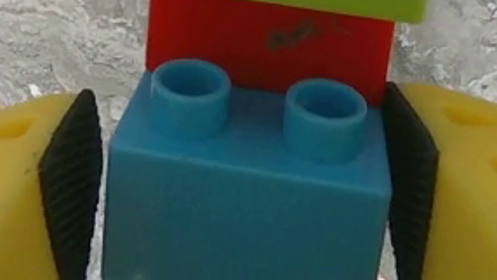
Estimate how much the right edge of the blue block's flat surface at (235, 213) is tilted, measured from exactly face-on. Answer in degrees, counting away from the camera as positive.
-6

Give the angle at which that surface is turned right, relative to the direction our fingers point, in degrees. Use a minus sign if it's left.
-5

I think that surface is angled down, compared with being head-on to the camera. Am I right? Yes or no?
yes

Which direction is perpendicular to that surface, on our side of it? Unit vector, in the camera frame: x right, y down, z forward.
(-0.07, 0.55, -0.83)

